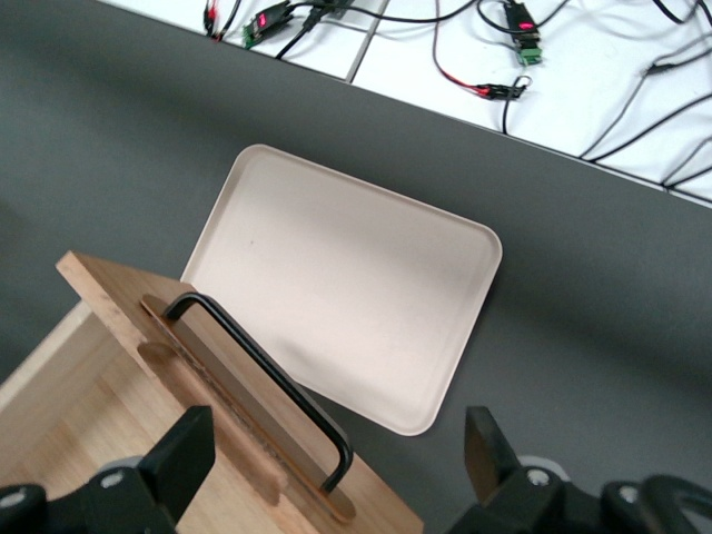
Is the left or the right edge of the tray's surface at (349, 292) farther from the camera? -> The left edge
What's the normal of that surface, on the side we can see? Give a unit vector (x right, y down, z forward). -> x=-0.20, y=-0.16, z=-0.97
